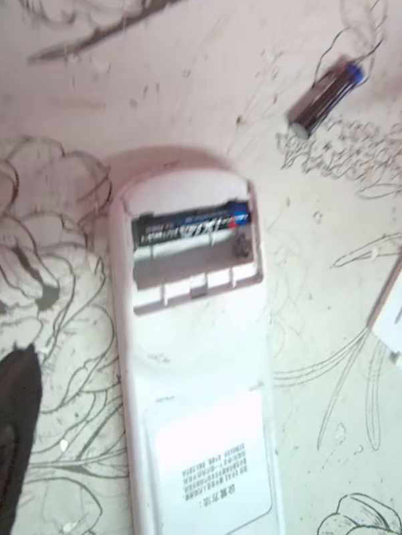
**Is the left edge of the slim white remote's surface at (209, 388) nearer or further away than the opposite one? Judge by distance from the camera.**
Nearer

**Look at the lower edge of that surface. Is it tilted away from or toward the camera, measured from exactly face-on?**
Away from the camera

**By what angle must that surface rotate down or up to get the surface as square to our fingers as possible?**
Turn it 31 degrees down

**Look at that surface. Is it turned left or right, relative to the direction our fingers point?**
Right

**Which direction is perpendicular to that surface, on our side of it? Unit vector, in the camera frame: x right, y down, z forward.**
(0.37, 0.20, -0.91)

